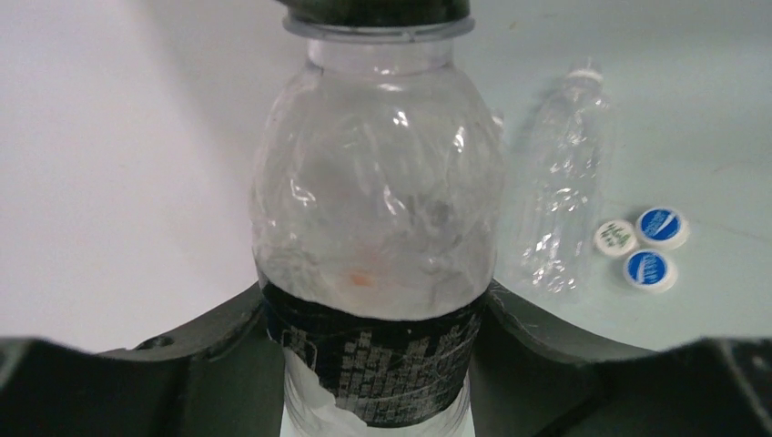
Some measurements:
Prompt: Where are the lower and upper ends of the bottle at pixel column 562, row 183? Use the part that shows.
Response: column 542, row 298 and column 583, row 58

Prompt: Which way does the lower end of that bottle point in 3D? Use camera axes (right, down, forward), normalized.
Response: (-0.26, 0.94, -0.21)

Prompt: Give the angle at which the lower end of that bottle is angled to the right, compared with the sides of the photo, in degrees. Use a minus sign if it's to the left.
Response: -10

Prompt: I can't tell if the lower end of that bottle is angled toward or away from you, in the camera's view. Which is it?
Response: toward

